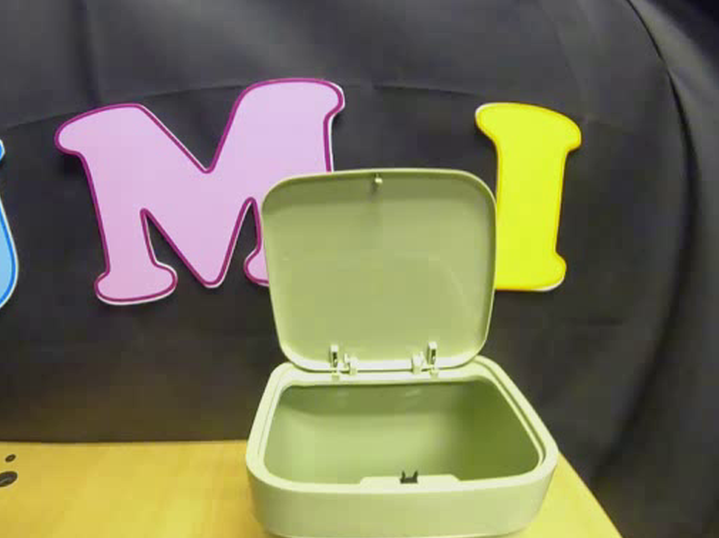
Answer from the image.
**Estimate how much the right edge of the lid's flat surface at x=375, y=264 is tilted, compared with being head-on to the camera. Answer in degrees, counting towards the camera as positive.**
-5

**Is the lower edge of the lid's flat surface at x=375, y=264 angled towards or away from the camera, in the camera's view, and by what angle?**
away from the camera by 17°

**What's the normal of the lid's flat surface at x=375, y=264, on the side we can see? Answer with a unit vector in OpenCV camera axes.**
[0.05, 0.30, -0.95]

